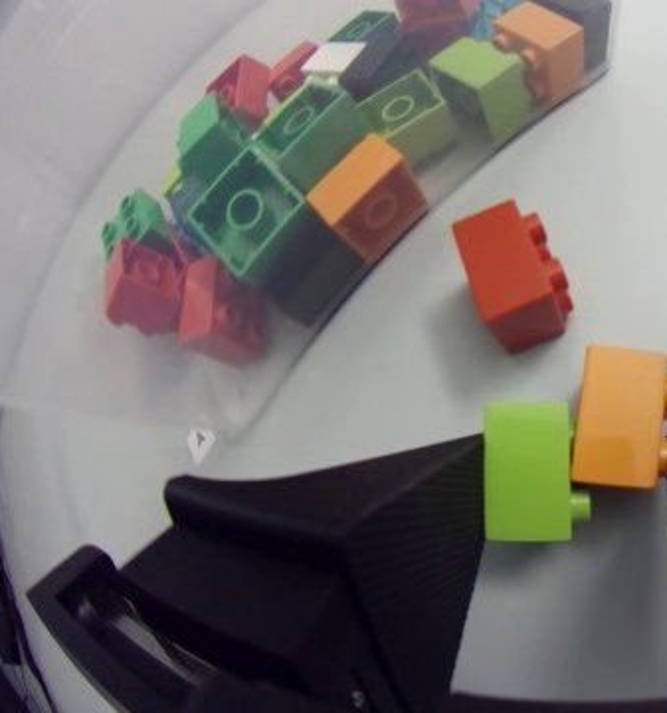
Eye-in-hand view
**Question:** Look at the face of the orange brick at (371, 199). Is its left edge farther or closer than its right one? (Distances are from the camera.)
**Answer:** closer

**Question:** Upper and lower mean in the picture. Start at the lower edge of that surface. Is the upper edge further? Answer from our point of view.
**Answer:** nope

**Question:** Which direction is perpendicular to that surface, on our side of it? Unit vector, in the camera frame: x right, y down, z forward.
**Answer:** [0.55, 0.67, -0.50]

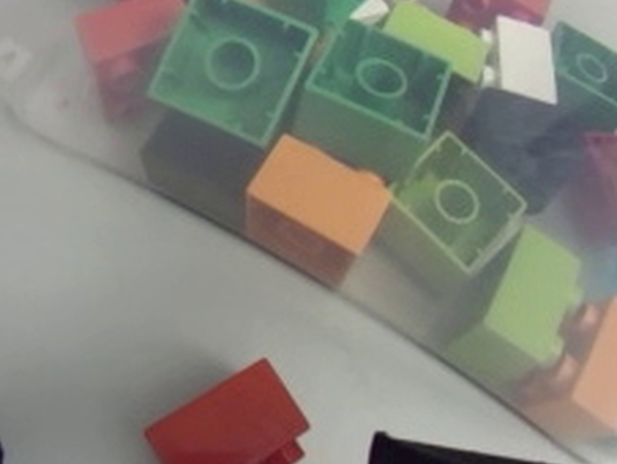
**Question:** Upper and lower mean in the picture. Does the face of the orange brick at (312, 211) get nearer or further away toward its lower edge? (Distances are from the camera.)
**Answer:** further away

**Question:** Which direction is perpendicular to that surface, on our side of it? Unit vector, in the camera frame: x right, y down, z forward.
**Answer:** [-0.48, 0.81, -0.34]

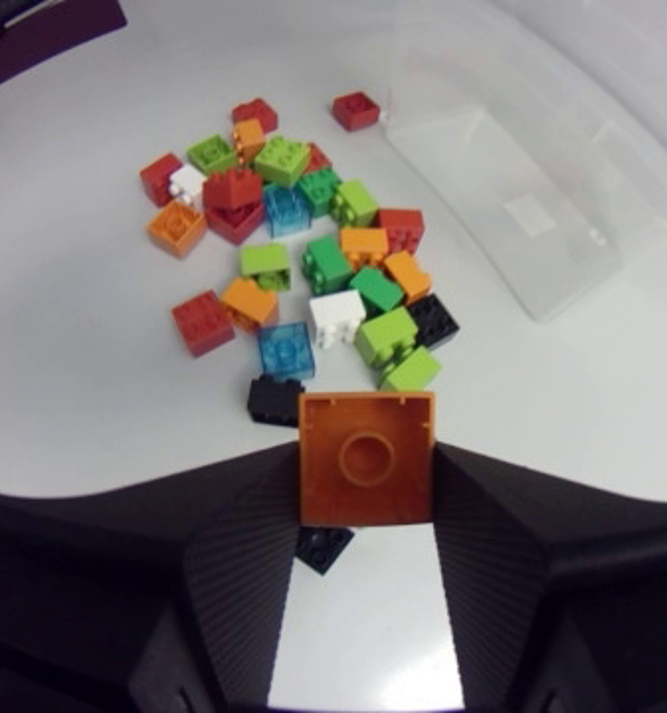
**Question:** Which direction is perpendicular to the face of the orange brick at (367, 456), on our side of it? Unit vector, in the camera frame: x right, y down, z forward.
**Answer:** [-0.07, -0.07, -0.99]

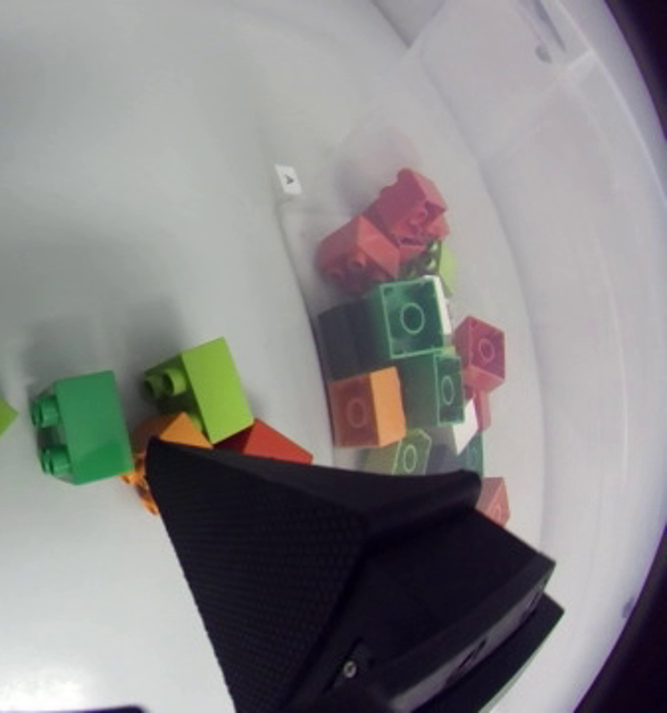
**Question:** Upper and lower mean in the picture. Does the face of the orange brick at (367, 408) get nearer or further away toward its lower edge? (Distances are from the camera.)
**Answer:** further away

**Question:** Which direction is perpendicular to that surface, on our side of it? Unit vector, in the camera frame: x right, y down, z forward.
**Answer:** [-0.74, 0.12, -0.66]

